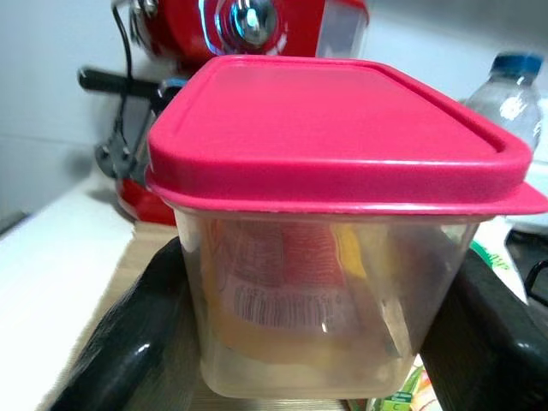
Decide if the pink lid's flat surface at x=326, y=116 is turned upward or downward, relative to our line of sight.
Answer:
Upward
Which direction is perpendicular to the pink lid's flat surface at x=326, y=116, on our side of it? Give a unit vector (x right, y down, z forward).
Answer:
x=0.04, y=-0.86, z=-0.52
